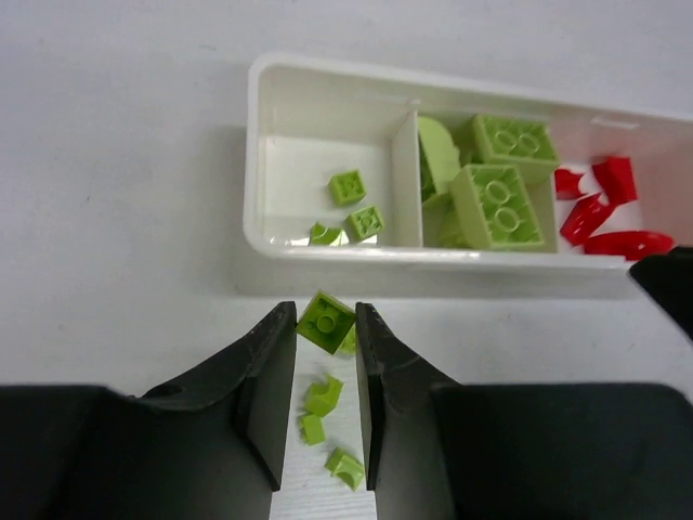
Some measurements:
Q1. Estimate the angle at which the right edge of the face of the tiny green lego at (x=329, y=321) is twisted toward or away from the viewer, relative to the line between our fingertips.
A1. 3 degrees toward

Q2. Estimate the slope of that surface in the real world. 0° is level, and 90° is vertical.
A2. 18 degrees

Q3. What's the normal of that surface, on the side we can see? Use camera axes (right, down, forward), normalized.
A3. [-0.07, -0.26, -0.96]

